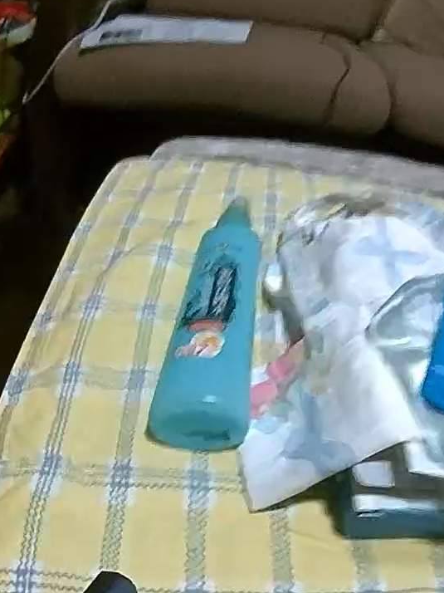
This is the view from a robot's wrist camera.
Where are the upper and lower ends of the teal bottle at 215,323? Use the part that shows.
242,198 and 194,450

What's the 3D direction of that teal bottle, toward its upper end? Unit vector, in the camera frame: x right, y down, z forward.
x=0.11, y=-0.60, z=0.79

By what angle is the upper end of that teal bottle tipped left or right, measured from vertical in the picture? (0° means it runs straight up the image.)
right by 11 degrees

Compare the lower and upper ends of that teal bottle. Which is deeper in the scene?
upper

